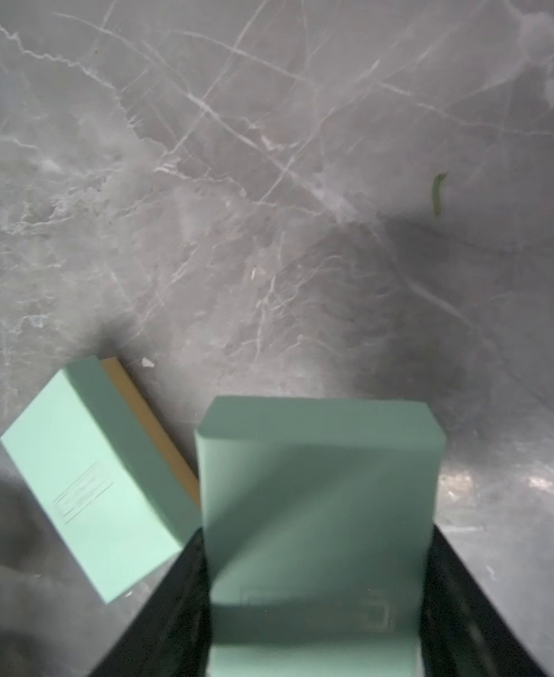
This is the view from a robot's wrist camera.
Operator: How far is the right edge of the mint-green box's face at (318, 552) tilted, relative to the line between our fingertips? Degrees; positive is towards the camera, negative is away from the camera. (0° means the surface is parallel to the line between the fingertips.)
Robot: 0
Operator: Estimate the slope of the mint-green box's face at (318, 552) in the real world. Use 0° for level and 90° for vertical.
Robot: 17°.
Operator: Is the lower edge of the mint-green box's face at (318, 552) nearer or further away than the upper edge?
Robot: Further away.
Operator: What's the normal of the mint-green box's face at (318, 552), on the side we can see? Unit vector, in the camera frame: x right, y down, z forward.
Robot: x=-0.07, y=0.24, z=-0.97
